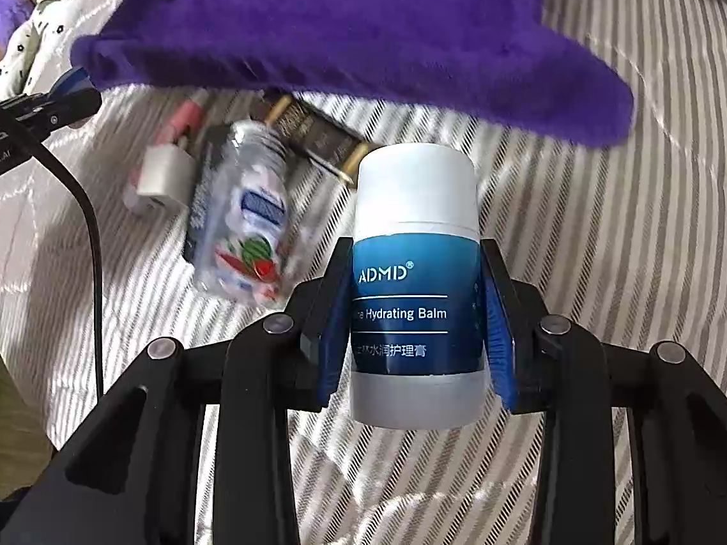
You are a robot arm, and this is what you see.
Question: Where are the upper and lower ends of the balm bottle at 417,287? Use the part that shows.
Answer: 417,144 and 416,429

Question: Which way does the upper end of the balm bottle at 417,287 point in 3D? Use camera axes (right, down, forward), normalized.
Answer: x=0.04, y=-0.99, z=0.13

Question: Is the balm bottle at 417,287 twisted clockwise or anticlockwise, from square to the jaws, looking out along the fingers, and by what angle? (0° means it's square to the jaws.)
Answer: 0°

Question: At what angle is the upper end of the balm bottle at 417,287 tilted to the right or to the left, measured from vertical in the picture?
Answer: 0°

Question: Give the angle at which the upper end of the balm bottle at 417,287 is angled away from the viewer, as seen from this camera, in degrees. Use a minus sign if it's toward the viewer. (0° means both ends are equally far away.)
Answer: 7

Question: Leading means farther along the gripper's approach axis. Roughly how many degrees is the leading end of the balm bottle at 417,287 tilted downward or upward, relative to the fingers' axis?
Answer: 49° upward

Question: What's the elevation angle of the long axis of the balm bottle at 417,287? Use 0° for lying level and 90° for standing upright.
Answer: 1°

